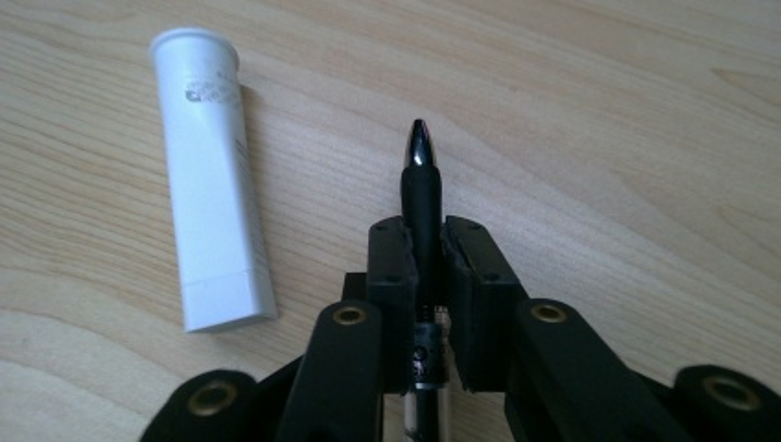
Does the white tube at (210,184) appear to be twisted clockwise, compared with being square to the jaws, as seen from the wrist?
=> No
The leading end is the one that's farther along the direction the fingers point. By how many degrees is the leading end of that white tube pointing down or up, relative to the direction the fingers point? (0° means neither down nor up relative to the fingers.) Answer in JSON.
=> {"direction": "up", "degrees": 58}
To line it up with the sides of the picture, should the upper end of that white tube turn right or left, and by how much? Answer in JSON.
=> {"turn": "right", "degrees": 8}
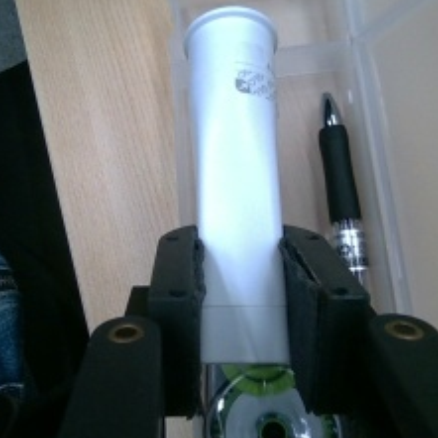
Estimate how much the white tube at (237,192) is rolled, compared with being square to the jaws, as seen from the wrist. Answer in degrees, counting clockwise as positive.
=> -3
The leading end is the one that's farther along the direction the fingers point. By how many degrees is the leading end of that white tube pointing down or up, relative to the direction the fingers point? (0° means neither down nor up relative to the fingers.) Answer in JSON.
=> {"direction": "up", "degrees": 62}
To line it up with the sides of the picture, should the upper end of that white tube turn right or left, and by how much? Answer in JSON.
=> {"turn": "right", "degrees": 4}
